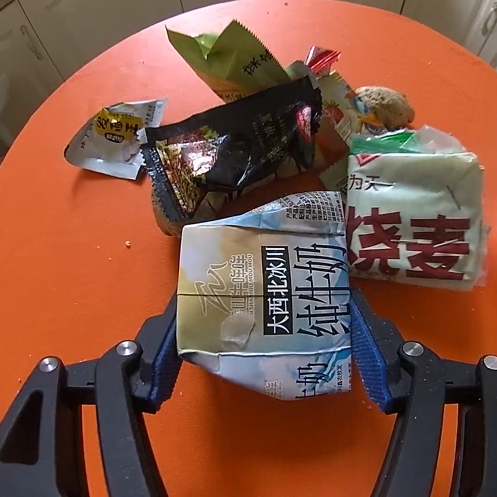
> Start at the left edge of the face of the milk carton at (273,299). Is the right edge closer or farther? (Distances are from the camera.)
Farther
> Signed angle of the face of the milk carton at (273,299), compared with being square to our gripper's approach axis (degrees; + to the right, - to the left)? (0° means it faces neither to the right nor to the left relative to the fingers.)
9
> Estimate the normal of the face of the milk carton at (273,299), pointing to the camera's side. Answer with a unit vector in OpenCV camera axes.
[0.08, -0.22, -0.97]
